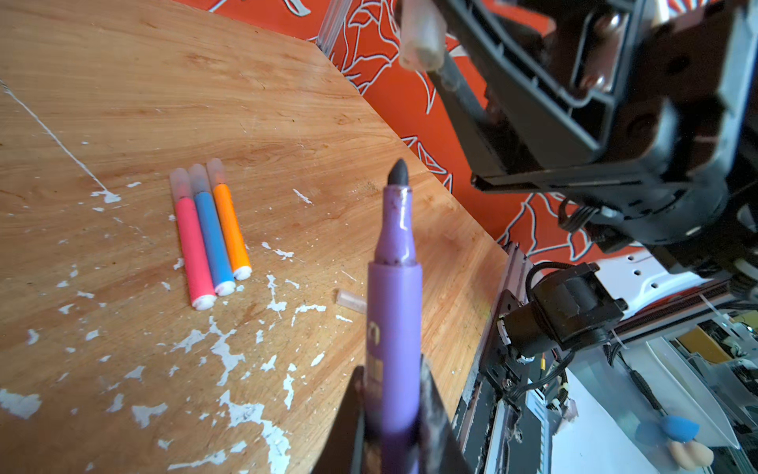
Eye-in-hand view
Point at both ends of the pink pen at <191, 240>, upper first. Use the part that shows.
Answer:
<176, 168> and <205, 309>
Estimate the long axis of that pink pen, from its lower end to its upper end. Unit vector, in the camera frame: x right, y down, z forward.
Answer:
x=-0.46, y=-0.80, z=0.38
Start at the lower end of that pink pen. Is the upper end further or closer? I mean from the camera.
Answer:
Further.
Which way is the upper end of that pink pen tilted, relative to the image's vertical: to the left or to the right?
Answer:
Left.
